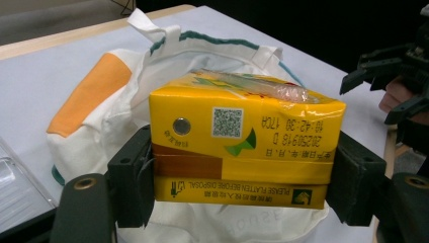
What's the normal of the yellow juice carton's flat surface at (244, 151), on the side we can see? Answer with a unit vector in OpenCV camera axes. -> [-0.04, 0.28, -0.96]
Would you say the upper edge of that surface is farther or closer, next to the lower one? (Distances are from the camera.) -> closer
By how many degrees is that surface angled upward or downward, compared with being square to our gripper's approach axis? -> 1 degree up
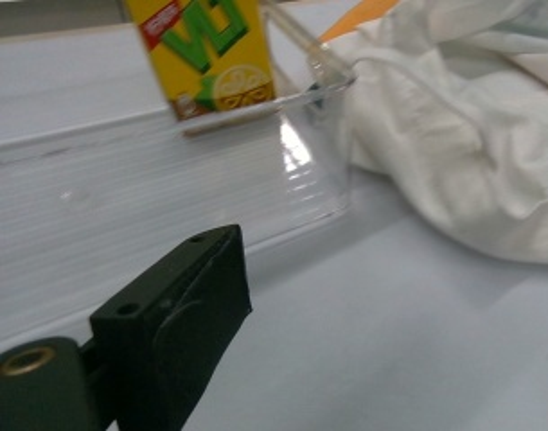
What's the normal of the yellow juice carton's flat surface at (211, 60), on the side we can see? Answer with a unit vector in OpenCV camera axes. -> [0.32, 0.64, -0.70]
